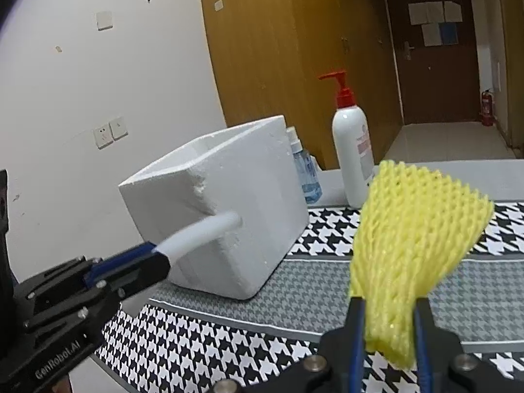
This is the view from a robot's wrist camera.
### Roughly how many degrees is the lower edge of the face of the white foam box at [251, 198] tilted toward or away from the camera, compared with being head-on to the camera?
toward by 4°

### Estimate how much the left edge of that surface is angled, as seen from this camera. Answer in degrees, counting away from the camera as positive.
-49

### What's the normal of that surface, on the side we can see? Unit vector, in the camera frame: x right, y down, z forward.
(0.77, -0.05, -0.63)

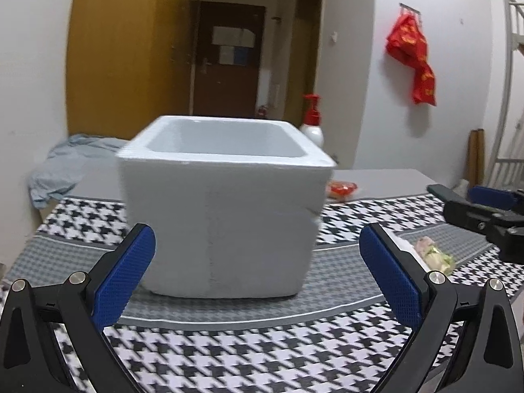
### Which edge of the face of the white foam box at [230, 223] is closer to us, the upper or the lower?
upper

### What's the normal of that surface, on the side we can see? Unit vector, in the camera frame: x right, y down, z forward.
(0.16, 0.49, -0.86)

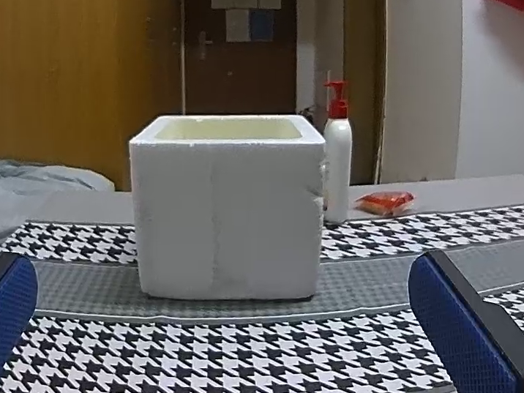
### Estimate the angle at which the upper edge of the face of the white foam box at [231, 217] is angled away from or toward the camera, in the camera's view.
toward by 21°

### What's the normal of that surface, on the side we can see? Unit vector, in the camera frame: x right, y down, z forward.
(0.07, 0.31, -0.95)

